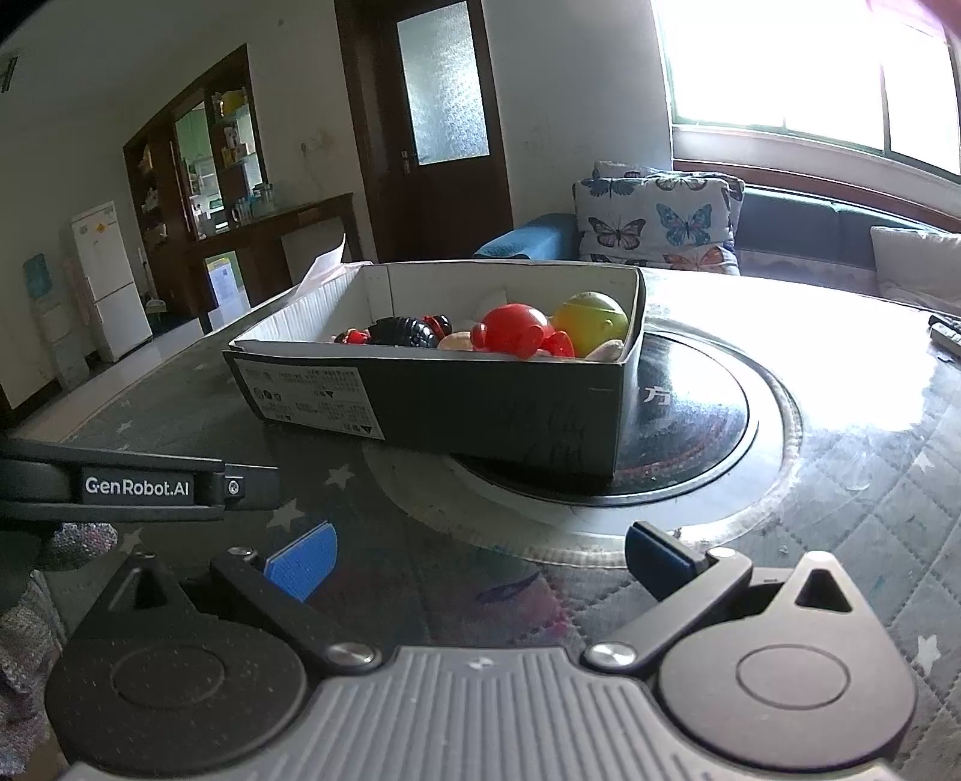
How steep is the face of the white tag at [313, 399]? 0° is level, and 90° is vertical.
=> 81°
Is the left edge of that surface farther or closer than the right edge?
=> farther
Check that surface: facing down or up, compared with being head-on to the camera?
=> down
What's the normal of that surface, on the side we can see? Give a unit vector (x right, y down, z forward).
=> [-0.34, 0.63, -0.69]
